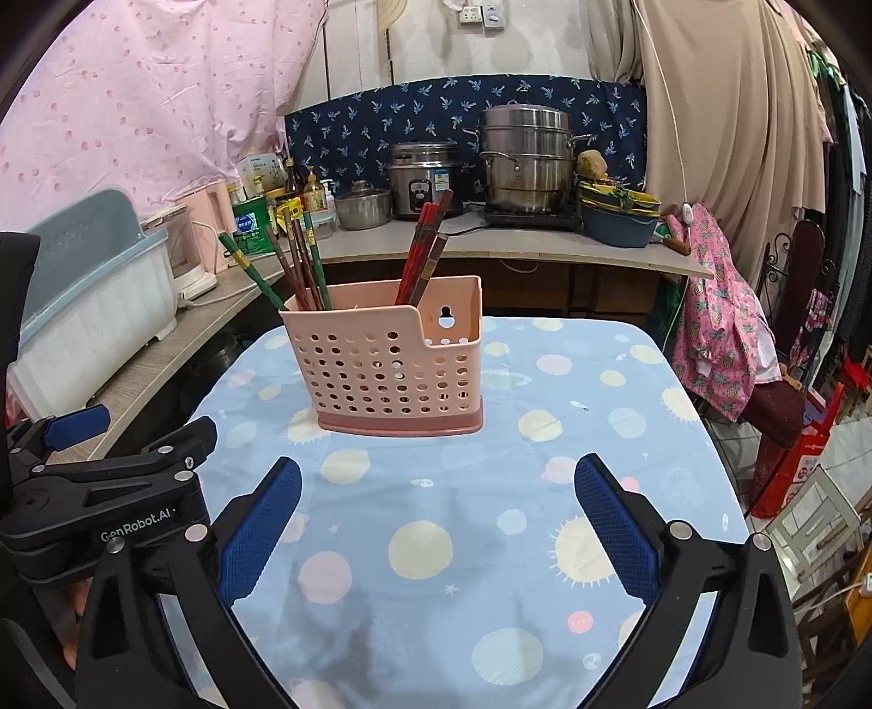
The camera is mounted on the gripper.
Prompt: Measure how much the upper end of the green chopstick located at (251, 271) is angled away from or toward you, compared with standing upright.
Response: Toward me by 3°

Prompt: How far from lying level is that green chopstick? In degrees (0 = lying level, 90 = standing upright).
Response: 69°

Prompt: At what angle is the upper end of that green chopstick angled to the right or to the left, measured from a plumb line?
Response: To the left by 21°

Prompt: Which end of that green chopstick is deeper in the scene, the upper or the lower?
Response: The lower end

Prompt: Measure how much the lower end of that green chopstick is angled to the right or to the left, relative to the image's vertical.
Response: To the right by 39°

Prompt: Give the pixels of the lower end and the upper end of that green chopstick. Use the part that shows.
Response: (283, 310) and (221, 232)

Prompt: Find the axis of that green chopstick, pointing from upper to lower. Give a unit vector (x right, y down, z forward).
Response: (0.34, 0.61, 0.71)

